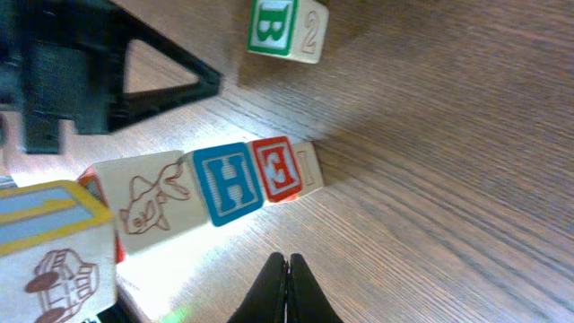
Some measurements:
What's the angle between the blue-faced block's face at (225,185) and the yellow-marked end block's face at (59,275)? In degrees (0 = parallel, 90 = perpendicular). 31 degrees
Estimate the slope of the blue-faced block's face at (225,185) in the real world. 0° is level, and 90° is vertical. 86 degrees
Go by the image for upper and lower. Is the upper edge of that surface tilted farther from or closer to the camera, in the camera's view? farther
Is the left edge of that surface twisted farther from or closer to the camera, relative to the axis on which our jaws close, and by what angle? closer by 44 degrees
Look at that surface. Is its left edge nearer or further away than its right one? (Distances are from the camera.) nearer
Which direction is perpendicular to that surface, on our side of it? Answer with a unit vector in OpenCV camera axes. [0.70, -0.33, -0.64]
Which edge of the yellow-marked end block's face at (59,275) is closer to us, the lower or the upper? upper
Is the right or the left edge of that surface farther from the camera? right
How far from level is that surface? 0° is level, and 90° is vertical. 86 degrees
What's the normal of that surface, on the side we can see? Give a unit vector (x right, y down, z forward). [0.78, 0.21, -0.59]
